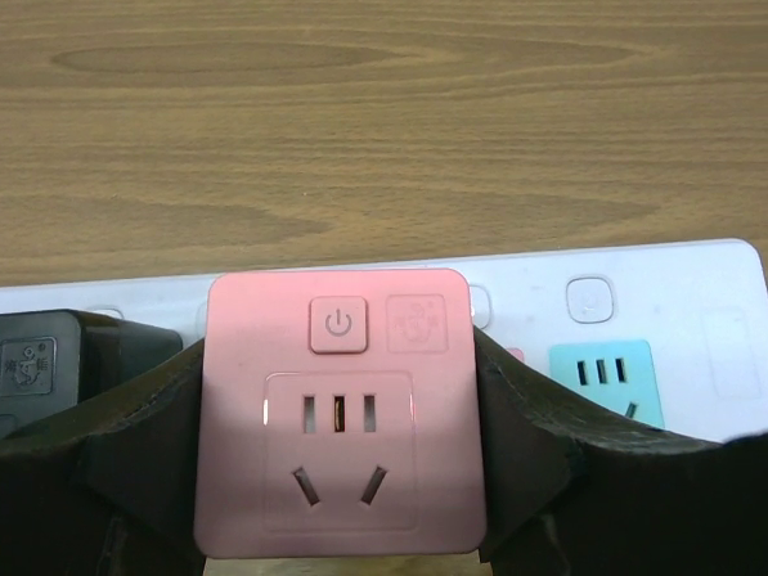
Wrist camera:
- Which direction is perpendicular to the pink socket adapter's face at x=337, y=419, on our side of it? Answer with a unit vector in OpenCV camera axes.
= (0.05, -0.32, -0.94)
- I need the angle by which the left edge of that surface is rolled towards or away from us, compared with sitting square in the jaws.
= Towards us by 1°
